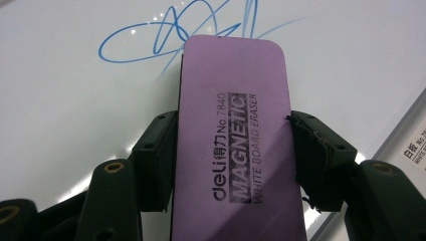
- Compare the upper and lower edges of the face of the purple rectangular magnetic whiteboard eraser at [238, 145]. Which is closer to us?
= Lower
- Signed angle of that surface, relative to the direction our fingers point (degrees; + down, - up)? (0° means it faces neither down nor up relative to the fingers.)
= -37
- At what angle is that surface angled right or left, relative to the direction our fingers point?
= 6° right
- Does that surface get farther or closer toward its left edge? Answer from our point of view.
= Closer
